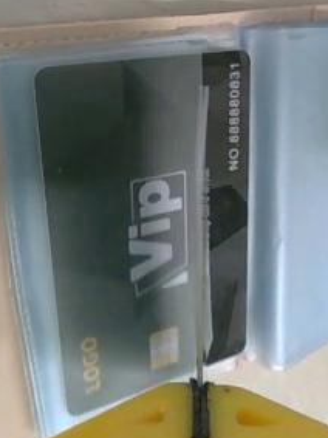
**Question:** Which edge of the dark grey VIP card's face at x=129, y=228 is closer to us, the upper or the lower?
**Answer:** Upper

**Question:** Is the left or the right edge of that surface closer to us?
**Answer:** Left

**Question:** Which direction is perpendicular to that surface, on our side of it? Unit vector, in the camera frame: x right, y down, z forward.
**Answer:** x=0.47, y=0.31, z=-0.83

